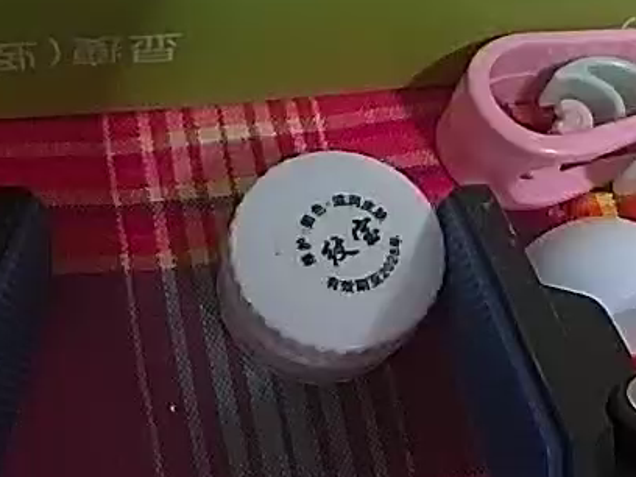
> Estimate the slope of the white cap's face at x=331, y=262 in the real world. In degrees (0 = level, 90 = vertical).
8°
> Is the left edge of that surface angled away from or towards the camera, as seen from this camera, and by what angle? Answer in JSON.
{"direction": "towards", "degrees": 6}
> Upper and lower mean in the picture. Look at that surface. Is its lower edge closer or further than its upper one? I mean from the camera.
closer
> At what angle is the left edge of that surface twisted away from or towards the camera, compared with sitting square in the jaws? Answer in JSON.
{"direction": "none", "degrees": 0}
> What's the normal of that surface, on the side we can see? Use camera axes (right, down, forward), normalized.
x=0.08, y=-0.33, z=-0.94
